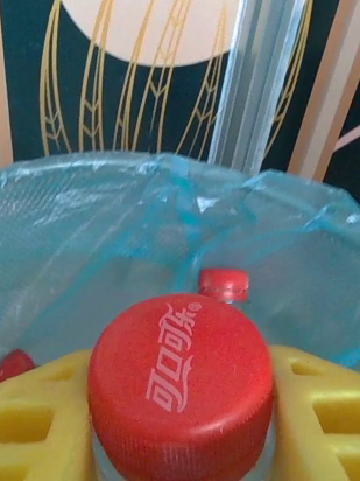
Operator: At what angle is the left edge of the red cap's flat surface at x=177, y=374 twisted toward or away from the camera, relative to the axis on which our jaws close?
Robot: 1° toward
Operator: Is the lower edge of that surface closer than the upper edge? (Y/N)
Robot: Y
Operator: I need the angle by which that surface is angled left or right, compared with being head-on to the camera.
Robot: 1° right
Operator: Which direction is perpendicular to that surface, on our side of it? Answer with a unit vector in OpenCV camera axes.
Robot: x=0.01, y=-0.80, z=-0.59
